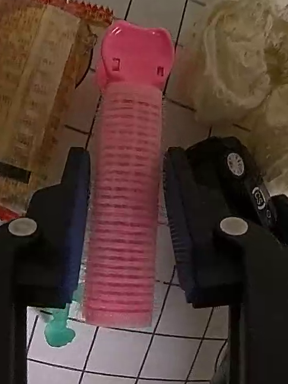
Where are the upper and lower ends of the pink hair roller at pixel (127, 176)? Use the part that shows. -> (137, 22) and (116, 328)
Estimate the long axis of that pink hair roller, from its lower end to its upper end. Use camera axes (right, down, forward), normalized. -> (0.06, -1.00, 0.05)
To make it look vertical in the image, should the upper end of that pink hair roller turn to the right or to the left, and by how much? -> Turn it 4 deg left
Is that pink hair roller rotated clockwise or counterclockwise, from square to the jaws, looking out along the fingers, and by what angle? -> 5 deg CW
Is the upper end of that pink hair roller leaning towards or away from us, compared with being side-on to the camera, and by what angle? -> 6 deg away
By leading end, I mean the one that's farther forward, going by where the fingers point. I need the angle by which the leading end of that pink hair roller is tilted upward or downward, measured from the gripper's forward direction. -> 52 deg up
